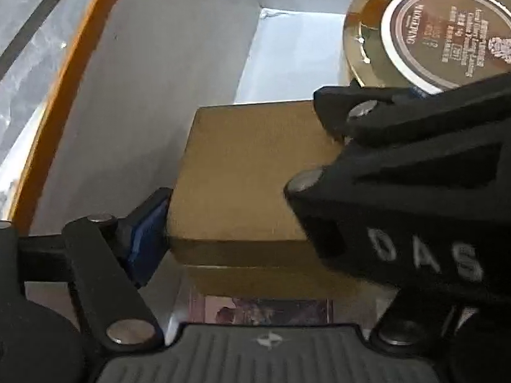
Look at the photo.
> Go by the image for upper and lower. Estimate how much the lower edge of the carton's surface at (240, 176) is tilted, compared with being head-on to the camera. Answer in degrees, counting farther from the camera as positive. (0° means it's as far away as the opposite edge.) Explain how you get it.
Normal (right, down, forward): (-0.02, -0.61, -0.79)
Result: -40
